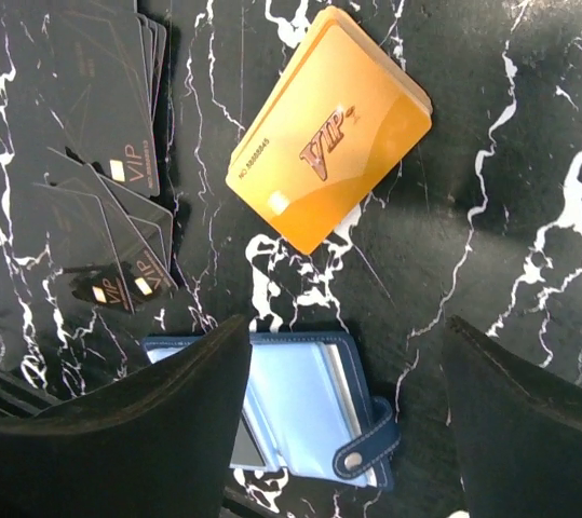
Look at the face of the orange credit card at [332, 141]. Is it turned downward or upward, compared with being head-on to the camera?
Down.
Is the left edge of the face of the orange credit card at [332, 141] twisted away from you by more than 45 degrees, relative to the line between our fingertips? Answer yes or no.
No.
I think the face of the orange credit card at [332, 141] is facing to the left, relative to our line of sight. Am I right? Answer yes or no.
Yes.
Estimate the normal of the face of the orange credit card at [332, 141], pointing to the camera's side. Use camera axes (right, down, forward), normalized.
[-0.46, 0.38, -0.81]
